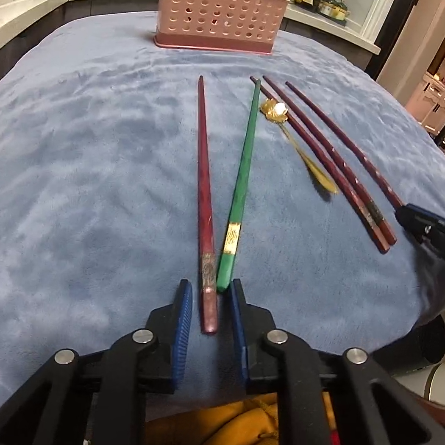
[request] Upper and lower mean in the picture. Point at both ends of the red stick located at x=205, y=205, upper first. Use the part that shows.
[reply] x=200, y=76 and x=210, y=334
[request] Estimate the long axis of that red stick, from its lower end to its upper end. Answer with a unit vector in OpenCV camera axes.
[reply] (-0.07, -0.84, 0.54)
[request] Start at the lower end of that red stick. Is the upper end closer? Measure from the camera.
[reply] No.
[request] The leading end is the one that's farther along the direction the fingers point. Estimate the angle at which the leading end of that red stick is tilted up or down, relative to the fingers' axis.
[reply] Up by 41°.
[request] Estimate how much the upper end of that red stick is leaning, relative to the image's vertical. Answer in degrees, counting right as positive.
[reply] -2
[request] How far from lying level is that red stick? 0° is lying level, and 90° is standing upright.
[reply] 0°.
